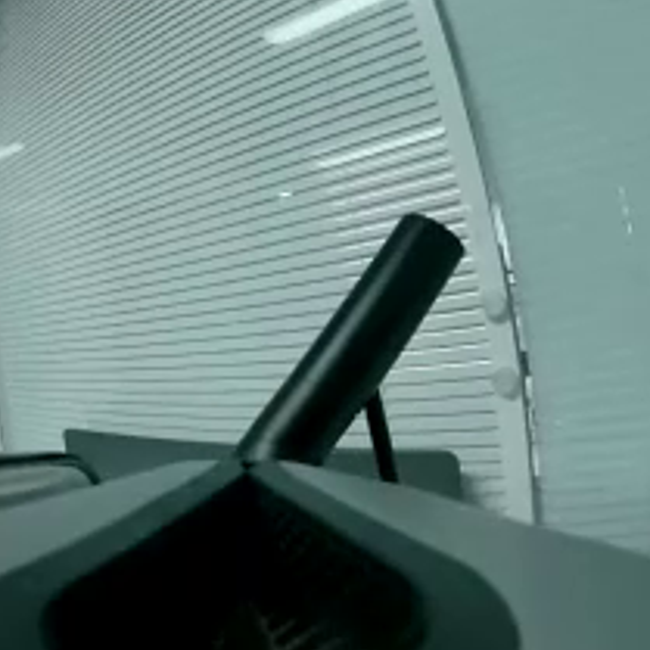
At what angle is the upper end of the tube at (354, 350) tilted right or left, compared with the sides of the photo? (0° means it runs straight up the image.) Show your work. Ends: upper (438, 222); lower (263, 477)
Result: Right by 35 deg.
